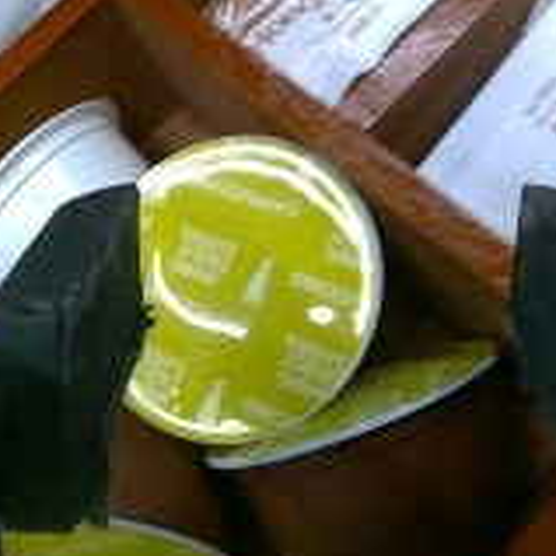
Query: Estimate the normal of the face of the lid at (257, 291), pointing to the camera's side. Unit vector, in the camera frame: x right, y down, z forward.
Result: x=-0.30, y=-0.24, z=-0.92
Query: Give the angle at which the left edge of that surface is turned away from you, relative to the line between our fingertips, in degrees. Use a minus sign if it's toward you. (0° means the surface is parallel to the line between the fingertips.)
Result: 19
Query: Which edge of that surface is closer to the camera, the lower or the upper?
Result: Lower.
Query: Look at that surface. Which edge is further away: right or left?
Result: Left.
